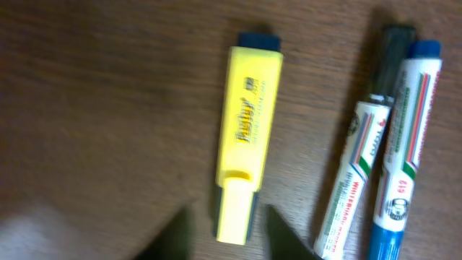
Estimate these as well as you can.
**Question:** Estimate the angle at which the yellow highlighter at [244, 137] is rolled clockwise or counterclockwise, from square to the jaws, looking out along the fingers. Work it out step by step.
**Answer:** Ends: upper [257, 33]; lower [231, 243]
Axis, lower to upper (right, down, forward): (0.11, -0.97, -0.21)
Fingers: (0.00, -0.42, 0.91)
Result: CW by 6 degrees

